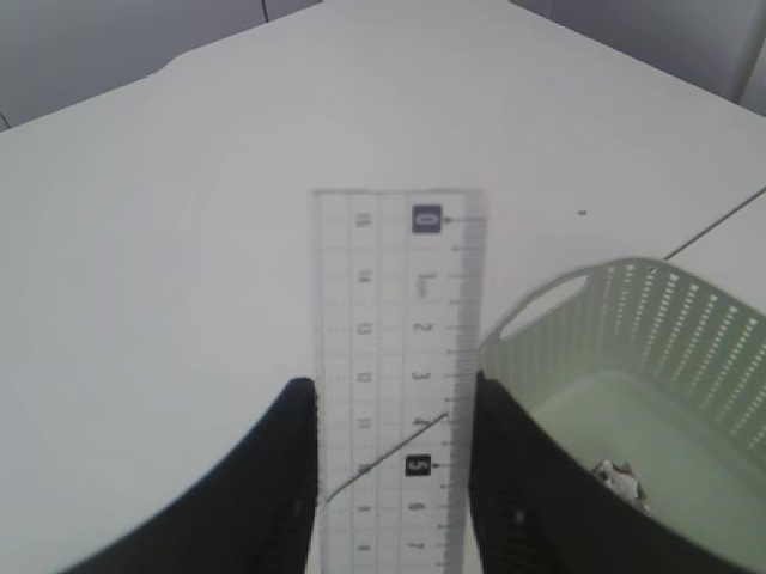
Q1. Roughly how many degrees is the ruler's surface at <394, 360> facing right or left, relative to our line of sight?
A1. 6° right

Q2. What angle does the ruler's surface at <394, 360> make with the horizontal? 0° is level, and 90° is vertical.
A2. 60°

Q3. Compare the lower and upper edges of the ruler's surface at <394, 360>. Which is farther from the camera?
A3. The lower edge

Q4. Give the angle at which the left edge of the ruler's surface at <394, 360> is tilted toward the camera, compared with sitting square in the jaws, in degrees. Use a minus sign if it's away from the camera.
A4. 5

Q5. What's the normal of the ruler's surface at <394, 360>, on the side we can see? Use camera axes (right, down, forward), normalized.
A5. (0.08, 0.31, -0.95)

